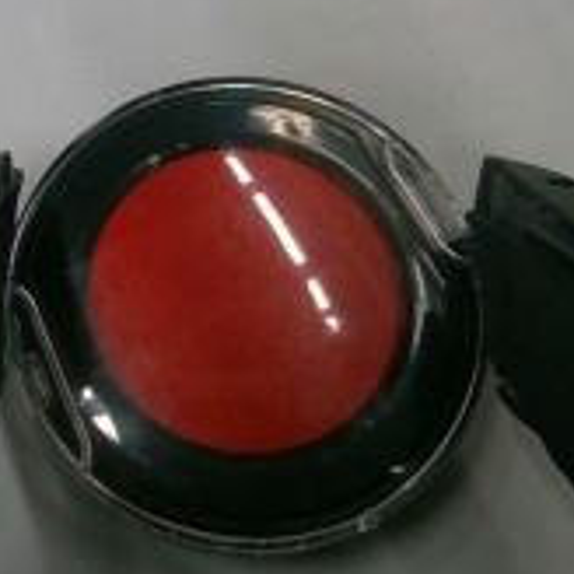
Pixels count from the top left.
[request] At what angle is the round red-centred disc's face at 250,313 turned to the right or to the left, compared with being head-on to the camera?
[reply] 4° to the right
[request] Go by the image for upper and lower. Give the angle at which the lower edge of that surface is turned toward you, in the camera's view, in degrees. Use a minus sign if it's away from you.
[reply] 16
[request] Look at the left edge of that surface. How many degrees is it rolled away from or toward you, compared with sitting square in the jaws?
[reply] 3° away from me
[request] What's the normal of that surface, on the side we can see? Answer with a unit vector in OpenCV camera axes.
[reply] x=0.10, y=-0.30, z=-0.95
